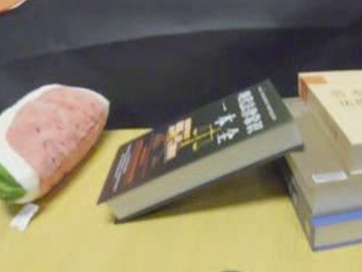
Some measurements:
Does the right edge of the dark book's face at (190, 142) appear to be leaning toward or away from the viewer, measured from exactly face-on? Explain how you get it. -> Normal (right, down, forward): x=-0.51, y=-0.76, z=-0.39
Result: toward
